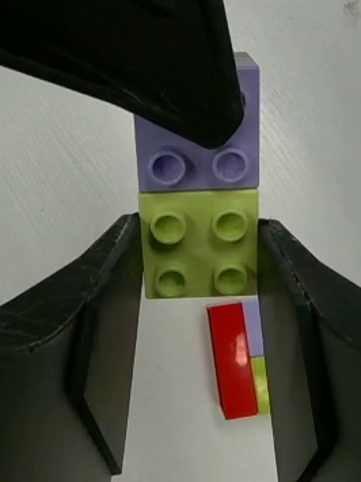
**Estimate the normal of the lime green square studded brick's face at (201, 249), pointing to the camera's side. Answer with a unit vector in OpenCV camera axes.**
[0.00, 0.46, -0.89]

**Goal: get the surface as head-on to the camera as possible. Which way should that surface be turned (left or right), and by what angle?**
turn it left by 2°

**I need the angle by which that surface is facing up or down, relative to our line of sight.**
down by 28°

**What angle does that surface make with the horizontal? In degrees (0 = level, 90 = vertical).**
31°

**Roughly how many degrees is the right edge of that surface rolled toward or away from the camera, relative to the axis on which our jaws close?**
away by 3°

